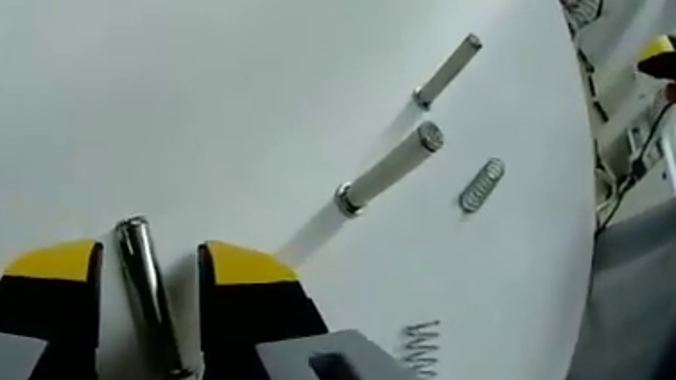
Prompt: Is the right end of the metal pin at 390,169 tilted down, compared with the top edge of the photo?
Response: nope

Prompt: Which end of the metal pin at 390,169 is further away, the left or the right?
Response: the left end

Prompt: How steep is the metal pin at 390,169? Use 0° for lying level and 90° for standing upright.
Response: 90 deg

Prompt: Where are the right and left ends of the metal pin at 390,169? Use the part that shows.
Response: 439,128 and 339,207

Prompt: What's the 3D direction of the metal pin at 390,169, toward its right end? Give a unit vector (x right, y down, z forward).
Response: [0.53, -0.39, -0.75]

